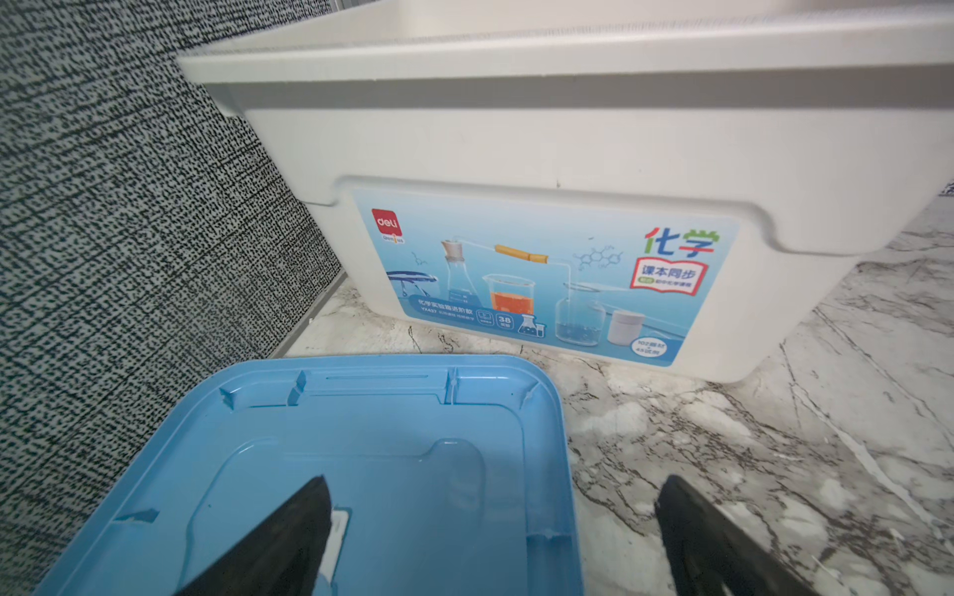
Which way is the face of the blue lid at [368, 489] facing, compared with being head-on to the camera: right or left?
Left.
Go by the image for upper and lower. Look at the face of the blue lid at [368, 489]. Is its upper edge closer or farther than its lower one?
Farther.
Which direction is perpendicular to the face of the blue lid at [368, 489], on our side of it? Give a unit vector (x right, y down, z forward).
(-0.12, -0.72, -0.68)
